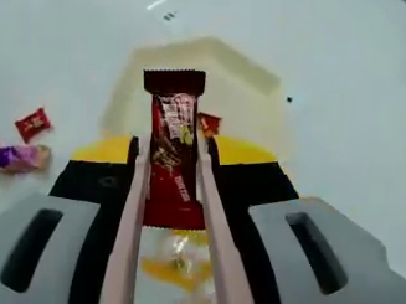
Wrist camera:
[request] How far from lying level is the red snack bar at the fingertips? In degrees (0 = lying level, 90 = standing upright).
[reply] 15°.
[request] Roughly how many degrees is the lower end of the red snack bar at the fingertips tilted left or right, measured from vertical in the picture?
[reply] 2° left.
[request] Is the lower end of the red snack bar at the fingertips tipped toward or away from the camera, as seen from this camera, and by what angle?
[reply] 5° toward.
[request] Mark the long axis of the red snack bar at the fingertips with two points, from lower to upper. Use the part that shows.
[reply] x=171, y=229 and x=176, y=71
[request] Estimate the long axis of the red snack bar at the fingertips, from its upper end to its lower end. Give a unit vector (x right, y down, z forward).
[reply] [0.01, 1.00, -0.07]
